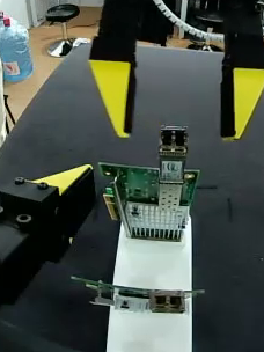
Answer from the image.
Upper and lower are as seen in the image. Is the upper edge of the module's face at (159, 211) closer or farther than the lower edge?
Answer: Closer.
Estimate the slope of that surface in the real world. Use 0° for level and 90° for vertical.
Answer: 88 degrees.
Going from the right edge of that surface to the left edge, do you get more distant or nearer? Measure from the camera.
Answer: More distant.
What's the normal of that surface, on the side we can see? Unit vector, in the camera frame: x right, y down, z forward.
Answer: x=-0.16, y=0.82, z=-0.55
